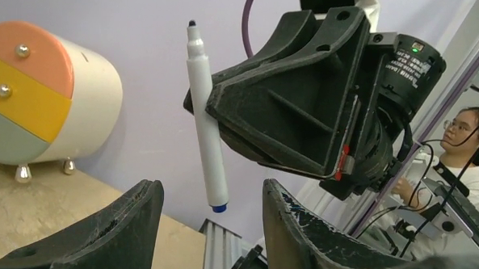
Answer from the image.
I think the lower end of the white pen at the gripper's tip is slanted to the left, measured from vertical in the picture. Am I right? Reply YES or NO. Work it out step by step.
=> Ends: lower <219, 212>; upper <191, 20>
Result: NO
